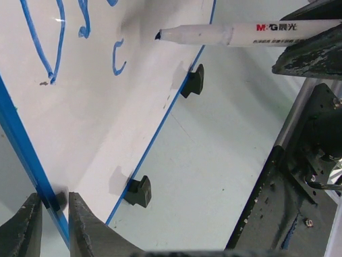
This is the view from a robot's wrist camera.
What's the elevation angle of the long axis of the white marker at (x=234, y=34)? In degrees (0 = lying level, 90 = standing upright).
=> 33 deg.
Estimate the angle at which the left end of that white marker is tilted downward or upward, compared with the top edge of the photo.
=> Down by 1 deg.
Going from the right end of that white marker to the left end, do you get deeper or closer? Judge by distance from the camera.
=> Closer.
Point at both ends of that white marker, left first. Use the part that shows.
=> (x=155, y=35) and (x=338, y=31)
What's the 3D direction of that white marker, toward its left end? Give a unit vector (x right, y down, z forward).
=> x=-0.99, y=-0.07, z=-0.14
